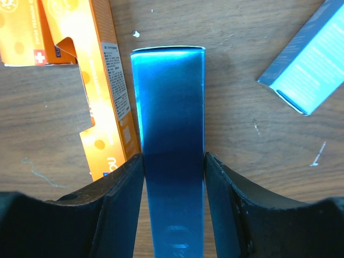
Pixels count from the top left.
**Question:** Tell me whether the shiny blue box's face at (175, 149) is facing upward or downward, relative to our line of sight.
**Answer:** down

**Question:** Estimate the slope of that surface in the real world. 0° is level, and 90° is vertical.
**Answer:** 5 degrees

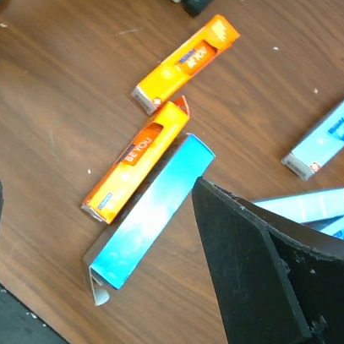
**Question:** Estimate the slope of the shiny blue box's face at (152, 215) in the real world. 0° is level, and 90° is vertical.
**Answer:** 1 degree

